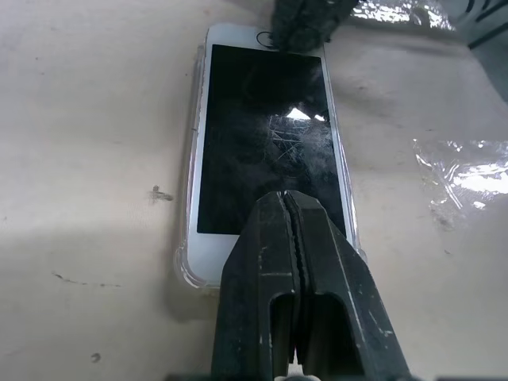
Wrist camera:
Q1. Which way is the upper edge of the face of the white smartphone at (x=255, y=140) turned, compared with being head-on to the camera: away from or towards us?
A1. Away from us.

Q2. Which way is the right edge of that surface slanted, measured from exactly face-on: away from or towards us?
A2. Away from us.

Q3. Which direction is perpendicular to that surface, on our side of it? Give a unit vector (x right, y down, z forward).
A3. x=0.17, y=-0.46, z=-0.87

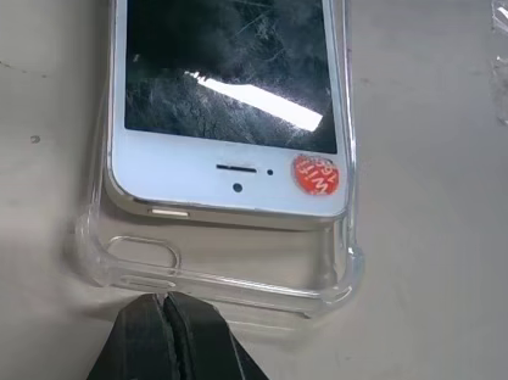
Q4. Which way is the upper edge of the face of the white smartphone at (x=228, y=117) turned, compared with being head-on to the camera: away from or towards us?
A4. Away from us.

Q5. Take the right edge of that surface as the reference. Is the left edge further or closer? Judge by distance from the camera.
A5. Closer.

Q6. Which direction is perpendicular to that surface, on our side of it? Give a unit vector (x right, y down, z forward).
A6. x=0.36, y=-0.43, z=-0.83

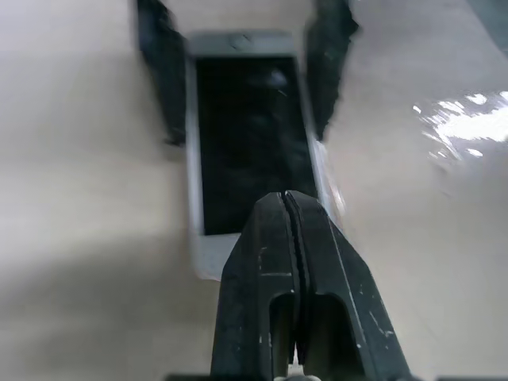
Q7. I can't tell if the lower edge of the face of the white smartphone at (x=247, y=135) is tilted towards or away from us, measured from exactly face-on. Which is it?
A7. Towards us.

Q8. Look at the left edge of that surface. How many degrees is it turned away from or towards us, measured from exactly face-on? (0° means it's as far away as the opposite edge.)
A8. 5 degrees towards us.

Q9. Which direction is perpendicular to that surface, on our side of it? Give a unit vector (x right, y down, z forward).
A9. x=0.09, y=-0.36, z=-0.93

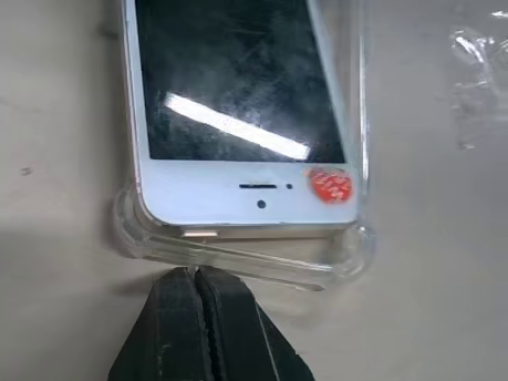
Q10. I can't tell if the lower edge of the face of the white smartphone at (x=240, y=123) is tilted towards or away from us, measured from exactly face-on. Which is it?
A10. Towards us.

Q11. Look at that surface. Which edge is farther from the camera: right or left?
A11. The right edge.

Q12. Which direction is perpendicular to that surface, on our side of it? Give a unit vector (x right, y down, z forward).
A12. x=0.42, y=-0.44, z=-0.79

